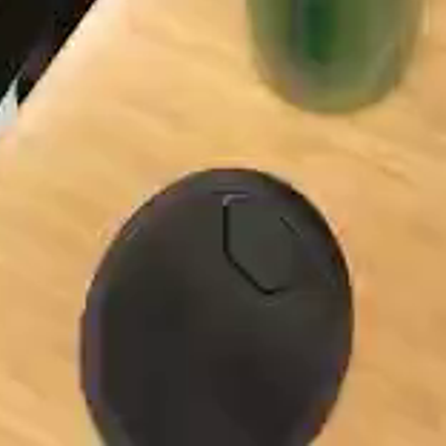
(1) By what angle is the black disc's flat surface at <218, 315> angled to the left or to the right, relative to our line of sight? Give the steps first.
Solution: Normal (right, down, forward): x=-0.10, y=-0.25, z=-0.96
Result: 6 deg left
